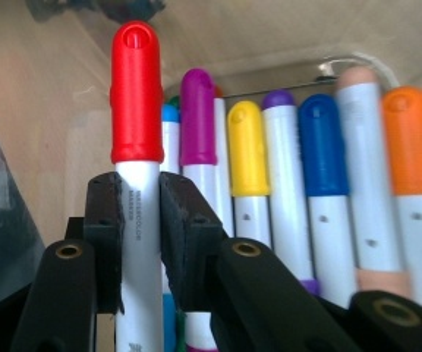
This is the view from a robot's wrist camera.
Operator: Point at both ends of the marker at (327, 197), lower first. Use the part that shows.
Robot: (338, 306) and (316, 94)
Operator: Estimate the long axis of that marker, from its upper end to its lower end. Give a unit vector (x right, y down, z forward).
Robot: [0.06, 0.99, -0.11]
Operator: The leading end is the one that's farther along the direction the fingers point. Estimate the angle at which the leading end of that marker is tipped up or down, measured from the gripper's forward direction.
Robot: 65 degrees up
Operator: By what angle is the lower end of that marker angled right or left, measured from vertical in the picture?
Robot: 6 degrees right
